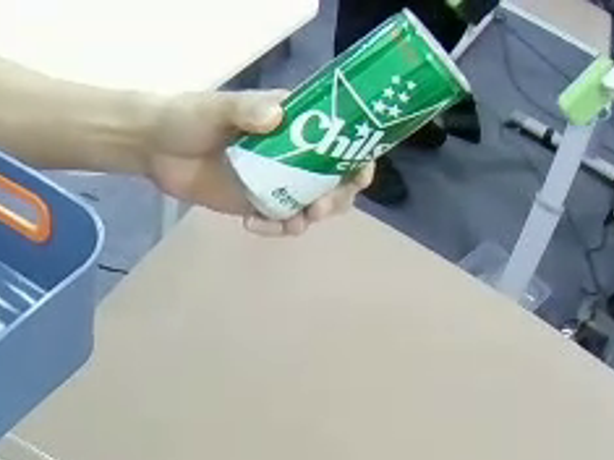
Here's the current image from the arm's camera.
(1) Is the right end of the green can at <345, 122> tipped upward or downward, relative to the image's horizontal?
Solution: Upward.
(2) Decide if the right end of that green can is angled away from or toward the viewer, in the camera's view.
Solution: Toward the viewer.
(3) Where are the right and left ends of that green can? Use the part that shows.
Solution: <441, 48> and <249, 200>
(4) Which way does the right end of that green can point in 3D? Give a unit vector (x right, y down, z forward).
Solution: [0.70, -0.52, -0.49]
